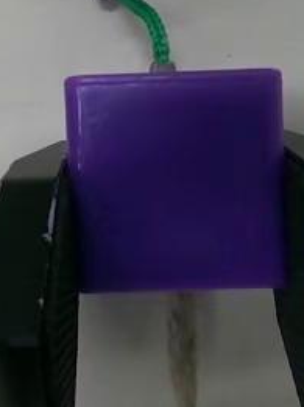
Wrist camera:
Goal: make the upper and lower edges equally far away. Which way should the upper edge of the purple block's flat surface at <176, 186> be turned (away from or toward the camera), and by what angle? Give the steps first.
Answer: Normal (right, down, forward): [0.05, 0.14, -0.99]
Result: Turn it away from the camera by 6 deg
